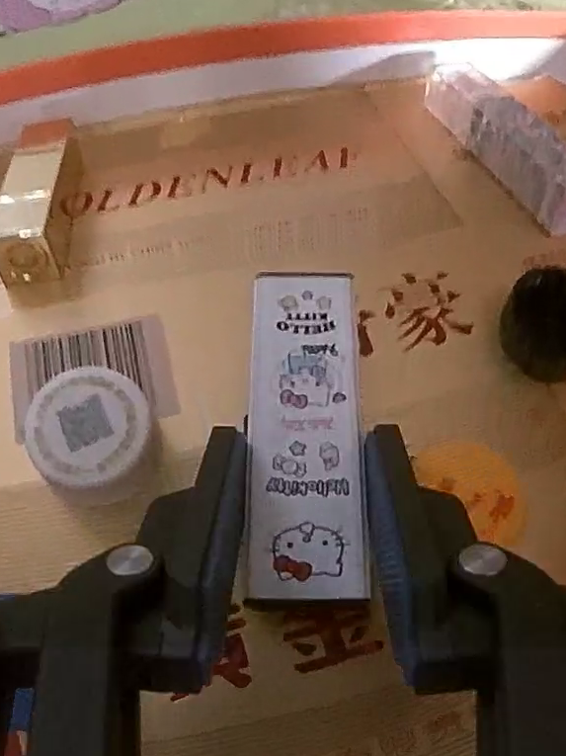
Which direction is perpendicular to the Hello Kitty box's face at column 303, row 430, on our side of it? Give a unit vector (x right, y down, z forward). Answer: x=0.03, y=-0.48, z=-0.88
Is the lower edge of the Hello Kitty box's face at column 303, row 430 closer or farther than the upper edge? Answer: Closer.
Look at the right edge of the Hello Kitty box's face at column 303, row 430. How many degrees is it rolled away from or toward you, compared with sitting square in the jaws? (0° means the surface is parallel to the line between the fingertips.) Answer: 3° away from me.
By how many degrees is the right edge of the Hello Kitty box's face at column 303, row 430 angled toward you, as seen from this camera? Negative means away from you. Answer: -4
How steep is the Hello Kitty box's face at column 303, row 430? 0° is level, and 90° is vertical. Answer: 3°.
